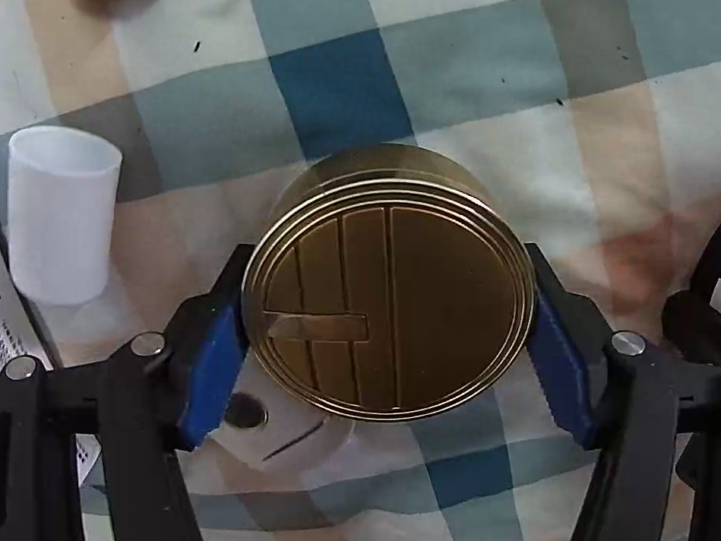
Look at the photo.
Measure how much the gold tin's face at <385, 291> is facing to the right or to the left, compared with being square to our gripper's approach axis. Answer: 0°
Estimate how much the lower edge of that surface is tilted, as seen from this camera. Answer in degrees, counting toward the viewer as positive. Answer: -25
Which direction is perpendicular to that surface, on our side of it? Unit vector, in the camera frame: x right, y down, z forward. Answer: x=-0.04, y=0.38, z=-0.92
